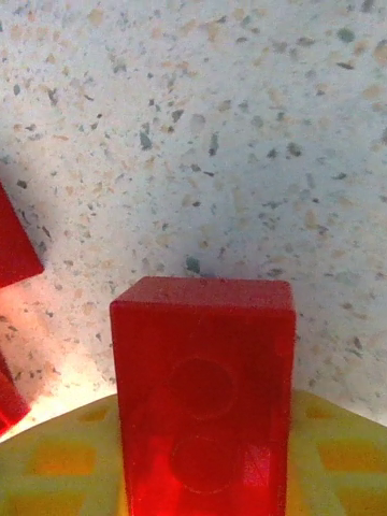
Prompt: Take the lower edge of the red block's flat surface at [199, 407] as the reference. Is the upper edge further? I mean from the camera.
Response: no

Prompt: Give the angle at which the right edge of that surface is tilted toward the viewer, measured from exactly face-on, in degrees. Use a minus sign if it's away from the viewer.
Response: 7

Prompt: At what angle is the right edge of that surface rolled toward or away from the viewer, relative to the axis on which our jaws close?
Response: toward the viewer by 5 degrees

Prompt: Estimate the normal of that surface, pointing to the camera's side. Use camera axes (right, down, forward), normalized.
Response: x=-0.12, y=0.20, z=-0.97

